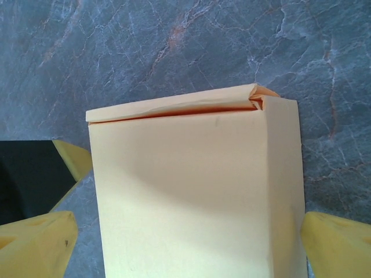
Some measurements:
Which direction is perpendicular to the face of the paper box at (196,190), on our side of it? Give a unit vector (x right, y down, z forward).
x=-0.56, y=0.11, z=-0.82

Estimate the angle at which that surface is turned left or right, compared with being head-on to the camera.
33 degrees left

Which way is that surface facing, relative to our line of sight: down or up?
down

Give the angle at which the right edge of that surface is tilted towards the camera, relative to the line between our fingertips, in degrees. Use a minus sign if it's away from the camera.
34

